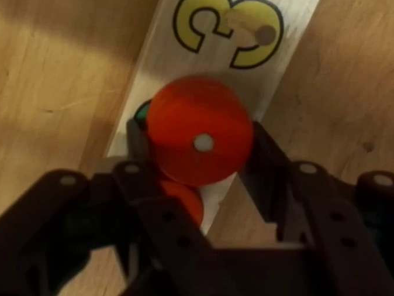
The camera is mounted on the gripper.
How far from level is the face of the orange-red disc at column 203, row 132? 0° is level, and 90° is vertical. 5°
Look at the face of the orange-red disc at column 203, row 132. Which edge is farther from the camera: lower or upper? The lower edge
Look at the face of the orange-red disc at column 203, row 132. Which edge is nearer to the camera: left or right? The left edge
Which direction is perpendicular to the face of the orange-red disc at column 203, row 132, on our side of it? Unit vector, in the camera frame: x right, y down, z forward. (0.13, 0.42, -0.90)
